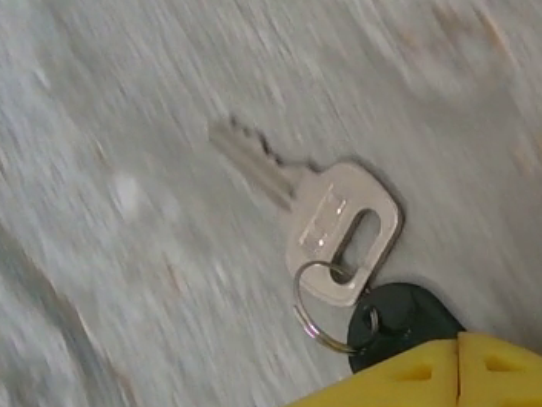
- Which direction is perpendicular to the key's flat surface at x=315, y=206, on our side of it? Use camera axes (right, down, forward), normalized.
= x=-0.72, y=0.01, z=-0.69
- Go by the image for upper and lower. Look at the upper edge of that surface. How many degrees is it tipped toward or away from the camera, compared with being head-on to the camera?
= 1 degree toward the camera
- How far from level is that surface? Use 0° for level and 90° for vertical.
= 1 degree
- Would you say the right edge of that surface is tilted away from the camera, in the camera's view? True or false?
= false
